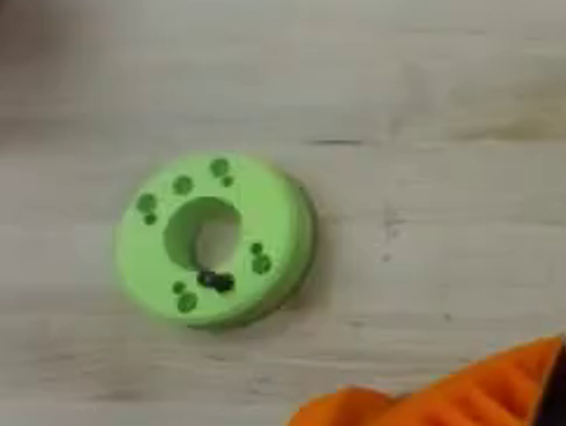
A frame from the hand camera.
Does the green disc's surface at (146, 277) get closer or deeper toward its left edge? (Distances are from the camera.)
deeper
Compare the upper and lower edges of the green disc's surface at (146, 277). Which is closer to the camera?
lower
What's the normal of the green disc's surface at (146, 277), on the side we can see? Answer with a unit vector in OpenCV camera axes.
x=-0.48, y=-0.29, z=-0.83
